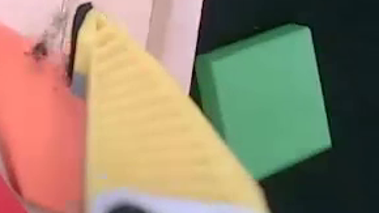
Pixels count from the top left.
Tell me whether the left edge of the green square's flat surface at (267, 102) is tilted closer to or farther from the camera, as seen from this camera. Closer.
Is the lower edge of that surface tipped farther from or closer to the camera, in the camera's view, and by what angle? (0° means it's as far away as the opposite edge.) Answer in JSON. {"direction": "farther", "degrees": 13}
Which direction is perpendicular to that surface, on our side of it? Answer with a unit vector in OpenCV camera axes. (0.61, 0.19, -0.77)
